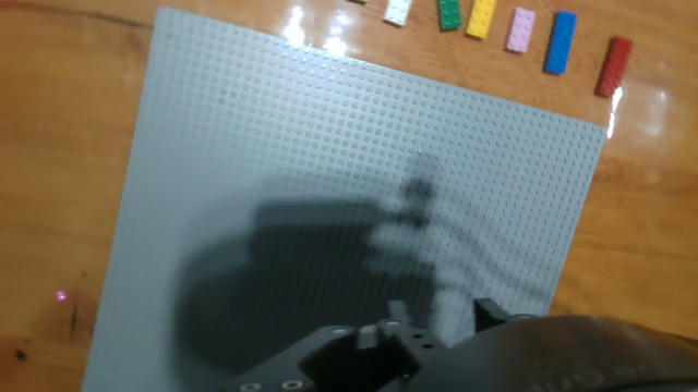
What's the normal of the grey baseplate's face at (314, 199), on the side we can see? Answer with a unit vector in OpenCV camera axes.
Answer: [0.10, 0.15, -0.98]
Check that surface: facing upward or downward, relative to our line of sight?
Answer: down
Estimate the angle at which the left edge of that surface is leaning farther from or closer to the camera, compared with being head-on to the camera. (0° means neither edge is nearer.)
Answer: closer by 2 degrees
